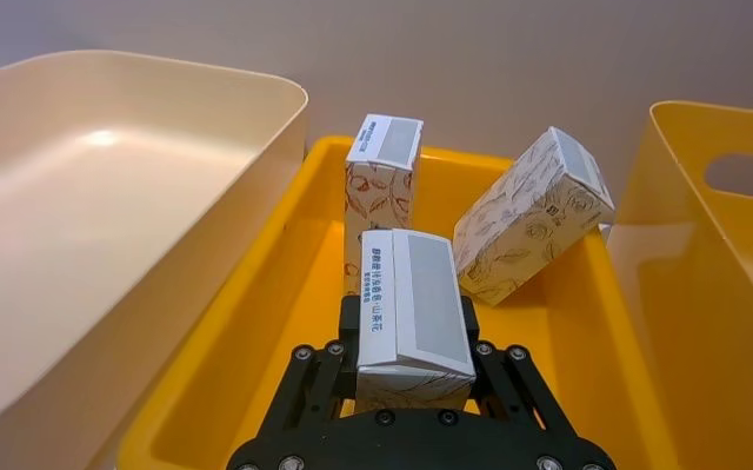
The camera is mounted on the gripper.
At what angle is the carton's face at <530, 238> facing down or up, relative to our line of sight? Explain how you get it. Normal (right, down, forward): x=-0.24, y=0.57, z=-0.78
Result: Down by 35°
